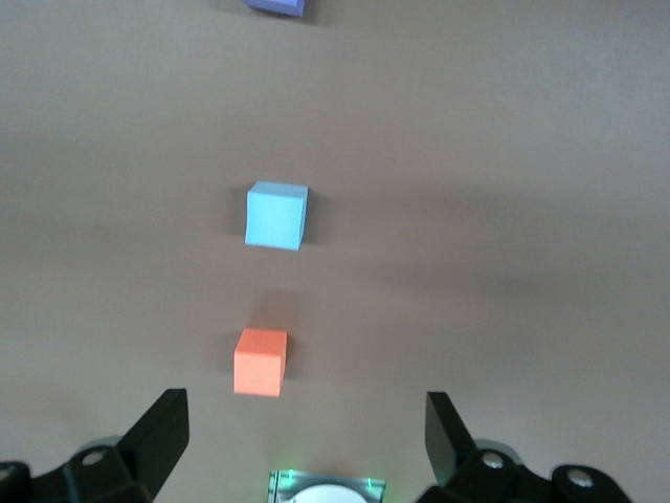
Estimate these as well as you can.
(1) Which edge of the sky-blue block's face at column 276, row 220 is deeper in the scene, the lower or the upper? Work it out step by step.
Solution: Normal (right, down, forward): [-0.01, 0.34, -0.94]
Result: Lower
